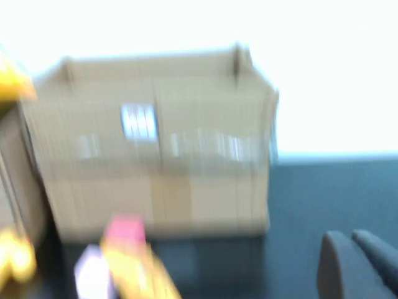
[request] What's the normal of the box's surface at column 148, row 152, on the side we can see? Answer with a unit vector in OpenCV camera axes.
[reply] (0.01, 0.49, -0.87)
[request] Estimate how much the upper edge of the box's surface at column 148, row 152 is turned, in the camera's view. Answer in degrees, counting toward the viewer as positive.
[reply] 30
